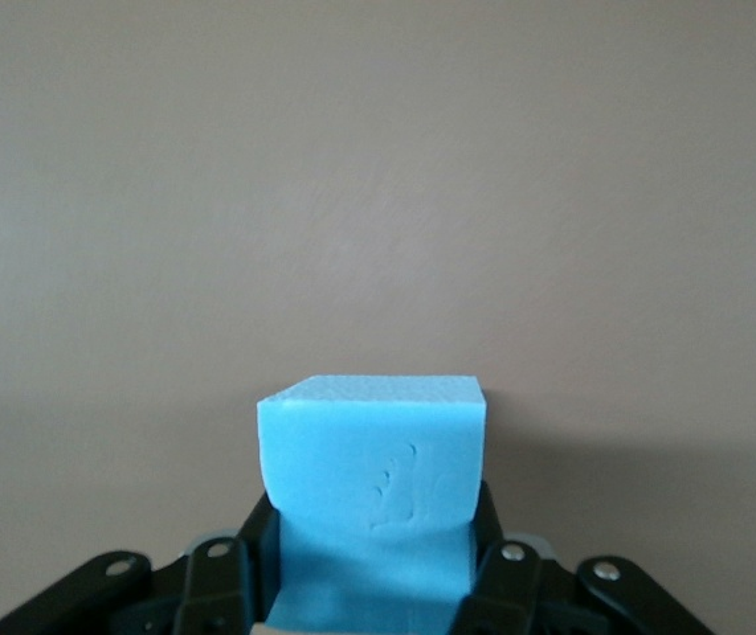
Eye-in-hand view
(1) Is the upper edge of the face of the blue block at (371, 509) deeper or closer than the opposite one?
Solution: closer
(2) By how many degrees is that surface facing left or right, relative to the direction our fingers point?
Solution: left by 2 degrees
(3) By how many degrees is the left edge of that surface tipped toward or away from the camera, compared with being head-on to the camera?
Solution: away from the camera by 7 degrees
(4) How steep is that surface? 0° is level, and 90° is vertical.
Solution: 8 degrees
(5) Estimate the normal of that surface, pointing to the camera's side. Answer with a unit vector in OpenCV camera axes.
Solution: (-0.10, 0.08, -0.99)
